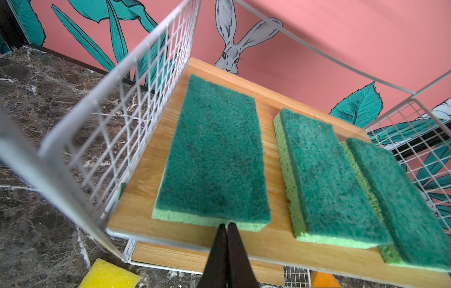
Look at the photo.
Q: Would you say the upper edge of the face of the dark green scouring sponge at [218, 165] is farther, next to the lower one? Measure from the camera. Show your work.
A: Normal (right, down, forward): x=0.28, y=-0.58, z=-0.77
Result: yep
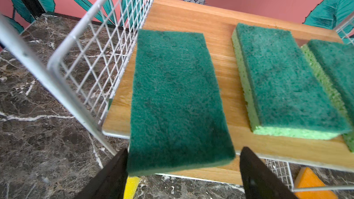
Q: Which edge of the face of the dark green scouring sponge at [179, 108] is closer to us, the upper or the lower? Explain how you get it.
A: Normal (right, down, forward): x=0.08, y=-0.47, z=-0.88
Result: the lower edge
